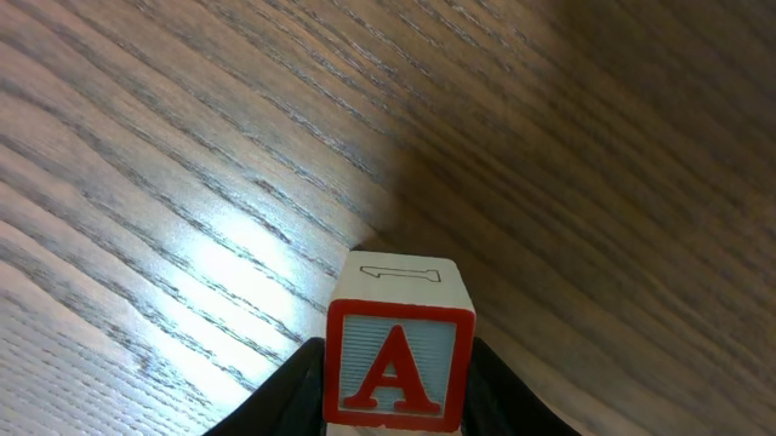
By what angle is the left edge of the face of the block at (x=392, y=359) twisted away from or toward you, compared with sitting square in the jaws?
0°.

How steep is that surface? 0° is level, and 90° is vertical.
7°.

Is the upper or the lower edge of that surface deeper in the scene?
The lower edge.

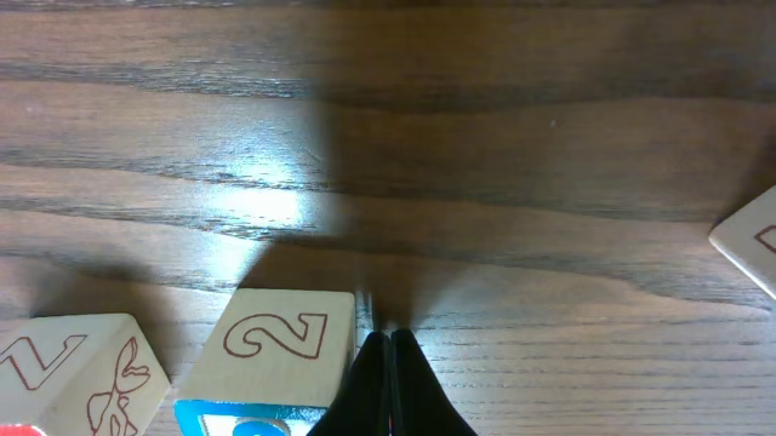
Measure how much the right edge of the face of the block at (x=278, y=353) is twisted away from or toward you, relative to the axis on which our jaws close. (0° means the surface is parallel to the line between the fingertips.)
0°.

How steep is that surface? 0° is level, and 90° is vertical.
83°.

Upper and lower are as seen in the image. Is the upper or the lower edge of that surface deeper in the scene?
The upper edge.

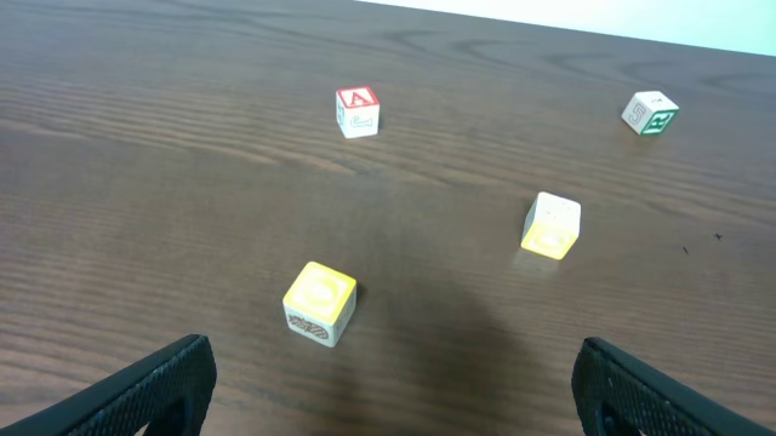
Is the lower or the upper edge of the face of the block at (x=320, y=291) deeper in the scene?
The upper edge.

